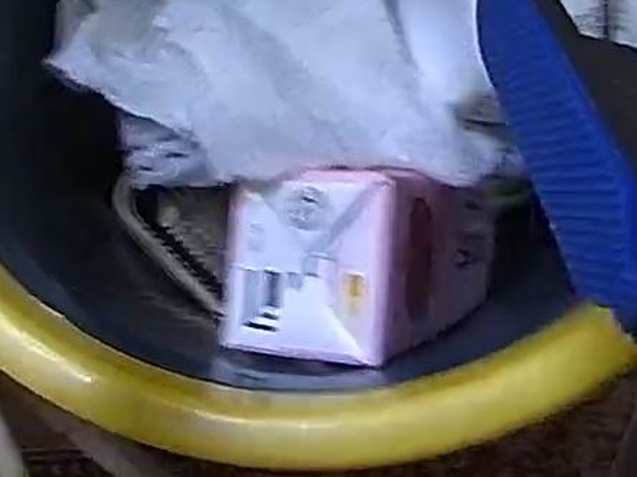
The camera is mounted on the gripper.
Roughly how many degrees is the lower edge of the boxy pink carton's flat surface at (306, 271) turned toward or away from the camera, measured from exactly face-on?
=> Away by 6 degrees
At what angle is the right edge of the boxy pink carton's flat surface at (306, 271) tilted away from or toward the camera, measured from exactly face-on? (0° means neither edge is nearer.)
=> Toward by 22 degrees
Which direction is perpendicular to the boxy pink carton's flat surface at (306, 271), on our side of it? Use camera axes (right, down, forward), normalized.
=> (-0.35, 0.06, -0.93)
